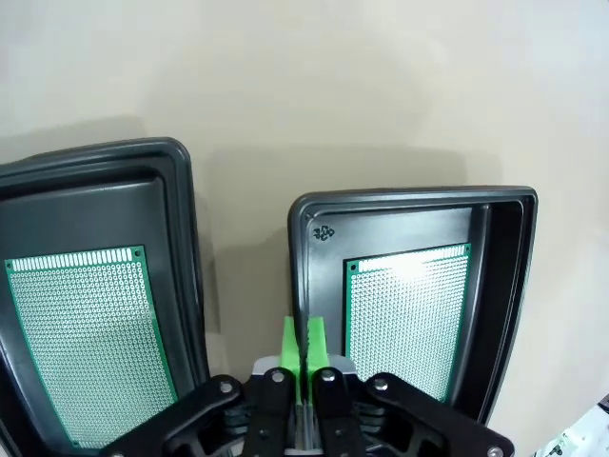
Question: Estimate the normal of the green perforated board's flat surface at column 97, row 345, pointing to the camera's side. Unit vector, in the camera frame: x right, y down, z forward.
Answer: x=0.27, y=0.17, z=-0.95

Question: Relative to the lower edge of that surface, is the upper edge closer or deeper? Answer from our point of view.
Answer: Closer.

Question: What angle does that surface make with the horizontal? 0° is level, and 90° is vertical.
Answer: 1°.

